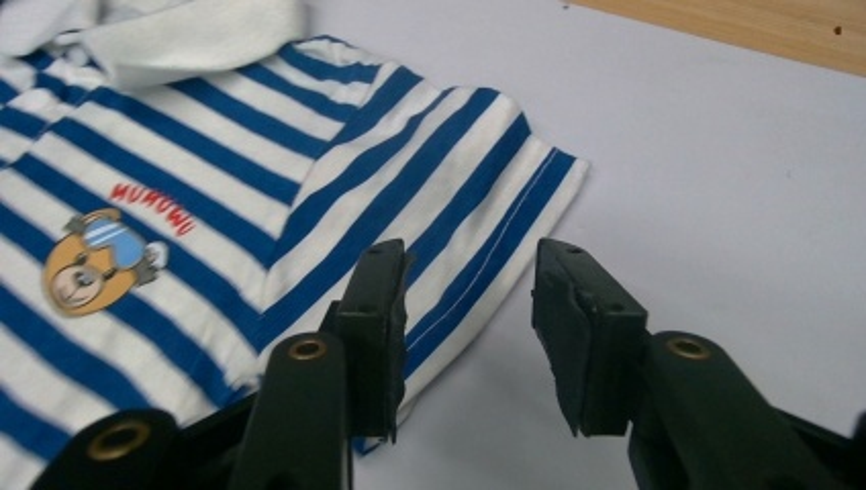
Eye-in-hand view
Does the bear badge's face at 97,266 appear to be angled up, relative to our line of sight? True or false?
true
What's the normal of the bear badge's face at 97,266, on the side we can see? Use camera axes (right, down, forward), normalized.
[-0.03, -0.43, -0.90]
